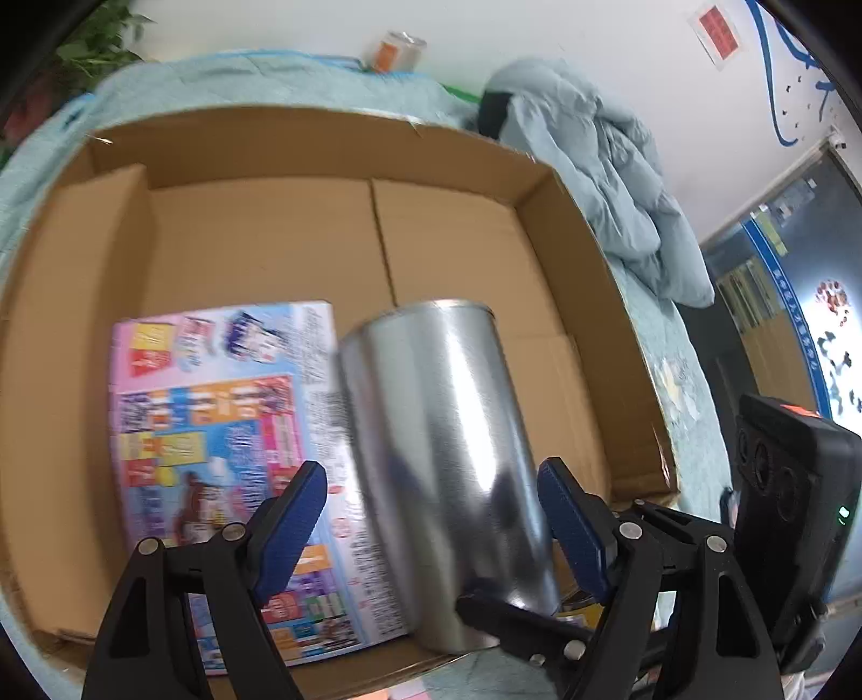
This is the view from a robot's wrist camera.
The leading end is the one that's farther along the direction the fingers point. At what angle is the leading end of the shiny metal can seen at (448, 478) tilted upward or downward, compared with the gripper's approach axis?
Upward by 62 degrees.
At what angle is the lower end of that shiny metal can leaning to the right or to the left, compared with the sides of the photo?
To the right by 13 degrees.
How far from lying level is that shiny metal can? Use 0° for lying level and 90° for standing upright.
1 degree.
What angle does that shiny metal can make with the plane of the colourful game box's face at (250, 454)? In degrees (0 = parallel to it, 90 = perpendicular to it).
1 degree.
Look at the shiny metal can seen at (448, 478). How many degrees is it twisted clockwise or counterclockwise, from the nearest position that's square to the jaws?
Counterclockwise by 15 degrees.
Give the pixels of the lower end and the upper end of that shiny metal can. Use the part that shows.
(488, 648) and (408, 304)
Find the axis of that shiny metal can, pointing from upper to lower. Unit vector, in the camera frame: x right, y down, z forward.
x=0.22, y=0.93, z=-0.28
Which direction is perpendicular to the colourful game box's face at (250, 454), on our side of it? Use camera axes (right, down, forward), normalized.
x=0.43, y=-0.36, z=-0.82
